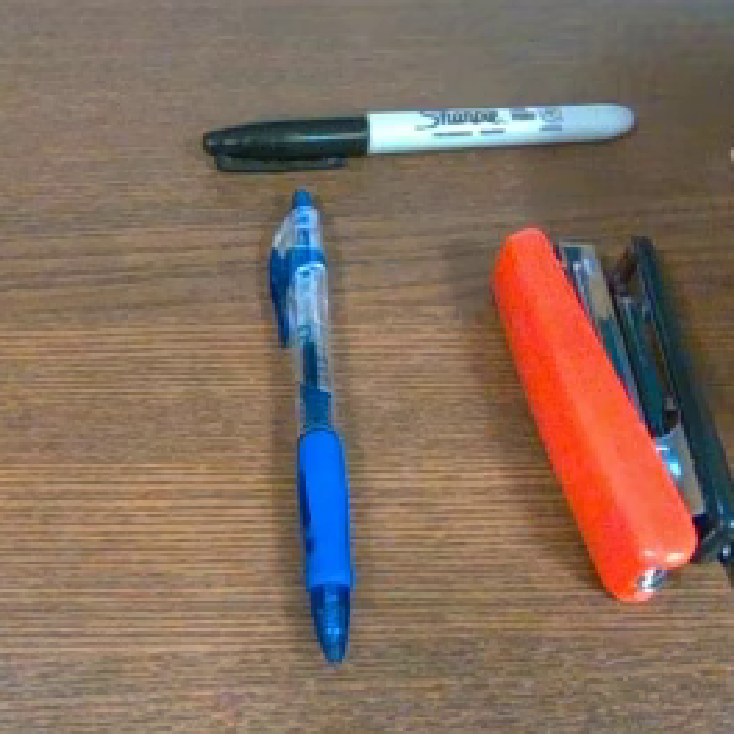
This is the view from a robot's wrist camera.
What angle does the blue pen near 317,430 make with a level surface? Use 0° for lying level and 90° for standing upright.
2 degrees
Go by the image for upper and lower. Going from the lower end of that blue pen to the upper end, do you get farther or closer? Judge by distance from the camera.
Farther
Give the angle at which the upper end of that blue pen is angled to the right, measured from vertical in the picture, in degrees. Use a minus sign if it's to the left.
-6
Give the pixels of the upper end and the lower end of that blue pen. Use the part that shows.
293,191 and 340,662
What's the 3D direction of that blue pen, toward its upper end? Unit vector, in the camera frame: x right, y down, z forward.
[-0.12, -0.77, 0.63]
